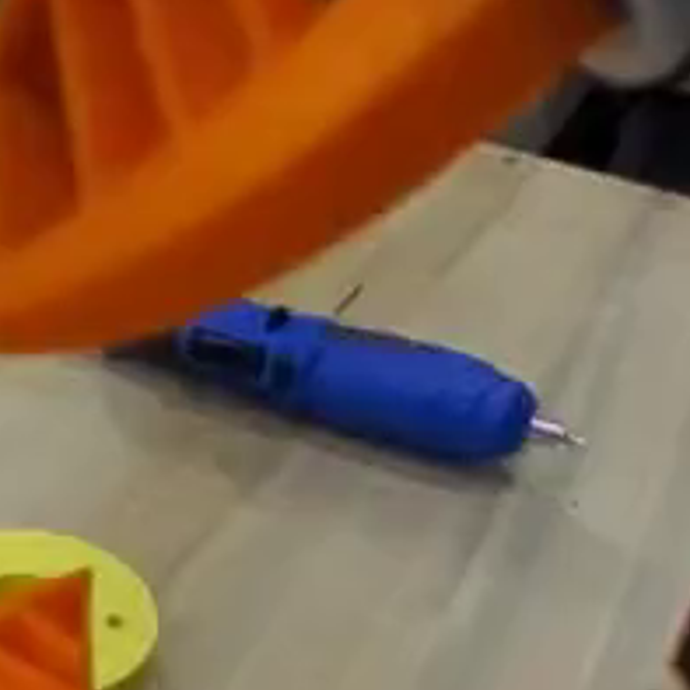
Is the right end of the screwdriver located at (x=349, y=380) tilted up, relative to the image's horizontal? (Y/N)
N
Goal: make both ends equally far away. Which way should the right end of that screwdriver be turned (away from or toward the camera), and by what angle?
Turn it away from the camera by 8 degrees
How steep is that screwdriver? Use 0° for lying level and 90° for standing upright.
2 degrees
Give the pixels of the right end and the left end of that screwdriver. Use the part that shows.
(x=583, y=441) and (x=128, y=323)
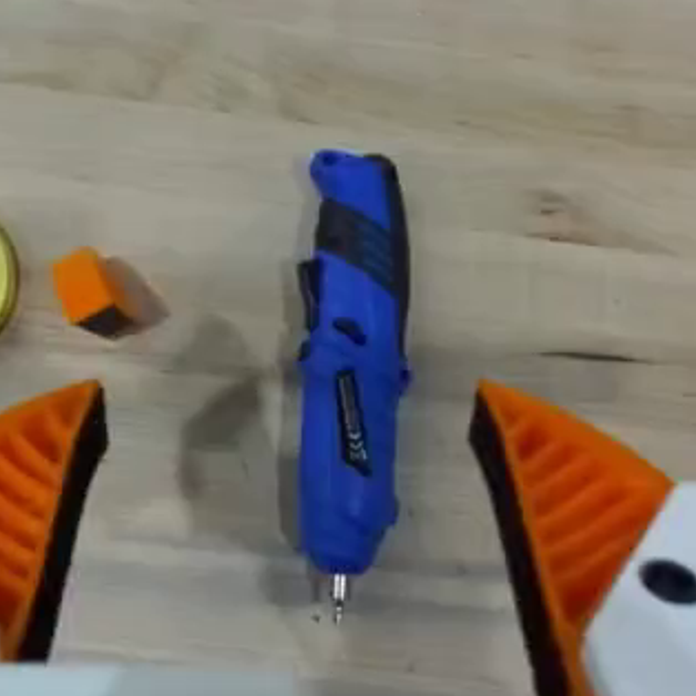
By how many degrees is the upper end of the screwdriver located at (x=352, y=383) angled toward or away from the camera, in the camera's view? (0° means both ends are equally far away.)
Away by 4 degrees
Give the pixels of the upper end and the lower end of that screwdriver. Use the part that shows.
(x=367, y=152) and (x=337, y=619)
